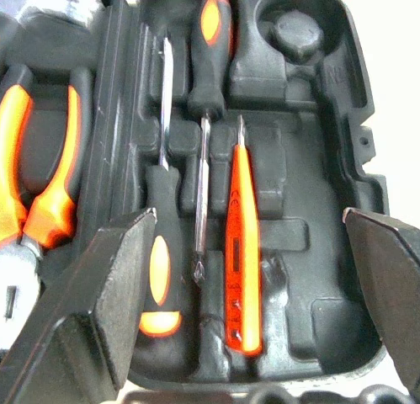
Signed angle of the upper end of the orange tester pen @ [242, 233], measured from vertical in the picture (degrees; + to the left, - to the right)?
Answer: 1
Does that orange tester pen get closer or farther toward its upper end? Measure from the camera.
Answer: farther
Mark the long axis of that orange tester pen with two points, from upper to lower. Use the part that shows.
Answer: [241, 116] and [244, 356]
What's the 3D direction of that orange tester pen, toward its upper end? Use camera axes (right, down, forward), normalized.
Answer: (0.02, -0.94, 0.35)
